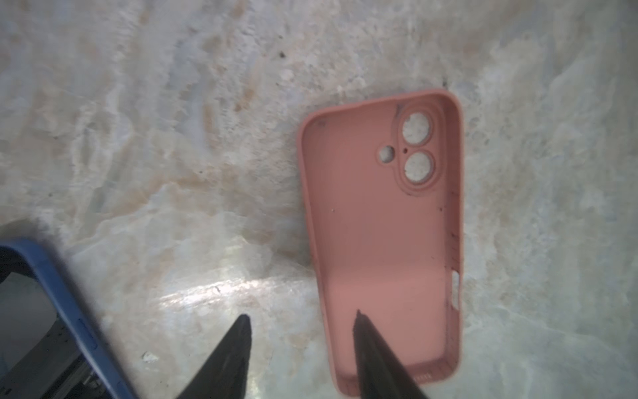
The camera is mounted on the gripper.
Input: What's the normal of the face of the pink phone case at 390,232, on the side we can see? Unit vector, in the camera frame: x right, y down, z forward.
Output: x=0.10, y=0.22, z=-0.97
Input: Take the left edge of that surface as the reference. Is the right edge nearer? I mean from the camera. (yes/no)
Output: No
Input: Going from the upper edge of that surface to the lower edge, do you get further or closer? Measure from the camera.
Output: Further
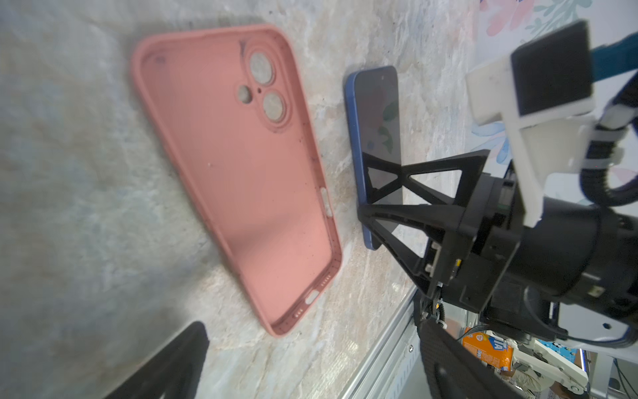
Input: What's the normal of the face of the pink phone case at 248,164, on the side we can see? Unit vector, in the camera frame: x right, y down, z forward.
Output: x=0.73, y=0.10, z=-0.68
